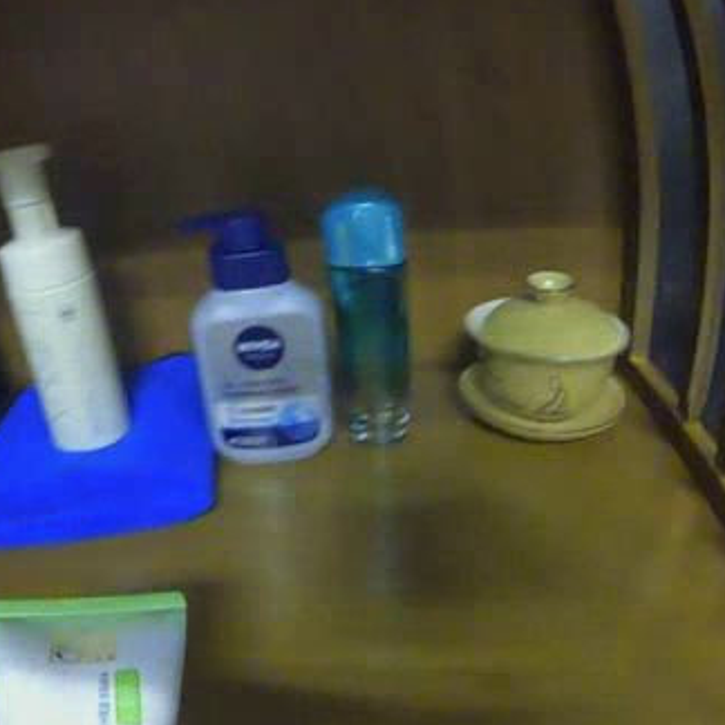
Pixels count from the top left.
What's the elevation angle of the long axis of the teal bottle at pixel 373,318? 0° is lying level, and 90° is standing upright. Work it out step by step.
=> Ends: upper 357,191; lower 381,446
Axis, lower to upper (right, down, forward): [-0.06, -0.88, -0.48]
Up: [-0.05, -0.89, -0.46]
Result: 89 deg.
